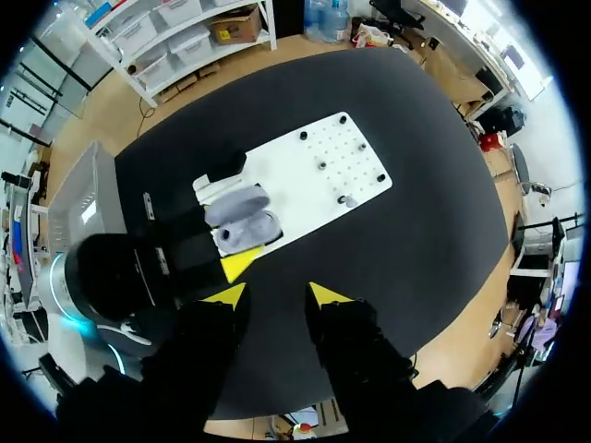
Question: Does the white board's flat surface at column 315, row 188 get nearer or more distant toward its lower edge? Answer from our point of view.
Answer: Nearer

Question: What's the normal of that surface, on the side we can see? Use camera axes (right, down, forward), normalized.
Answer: [0.02, -0.10, -0.99]

